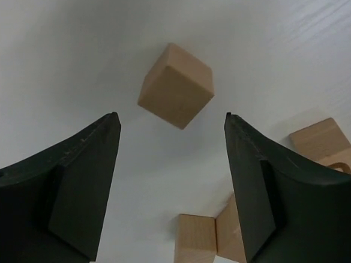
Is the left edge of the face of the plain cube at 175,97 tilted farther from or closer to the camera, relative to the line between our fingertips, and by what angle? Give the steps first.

Normal (right, down, forward): [-0.06, 0.58, -0.81]
Line between the fingertips: [1.00, -0.01, -0.03]
Result: farther from the camera by 2°

